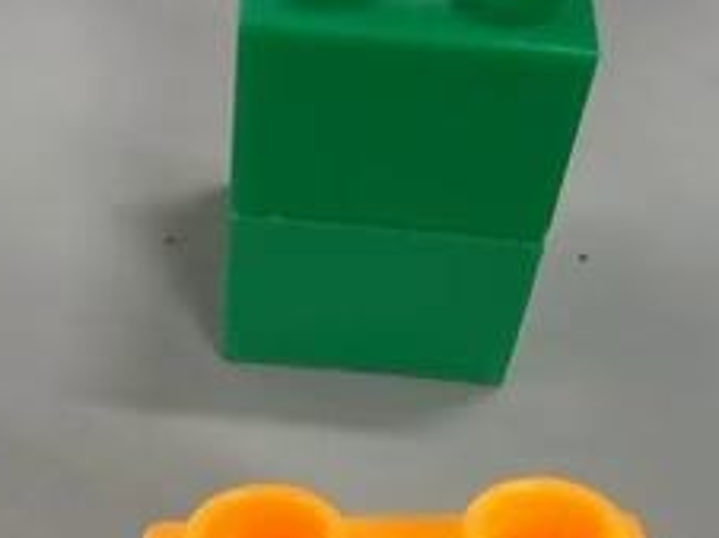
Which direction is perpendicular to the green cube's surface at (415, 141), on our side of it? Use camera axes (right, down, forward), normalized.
x=0.01, y=0.55, z=-0.83
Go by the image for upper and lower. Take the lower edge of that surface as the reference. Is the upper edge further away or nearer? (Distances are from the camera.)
nearer
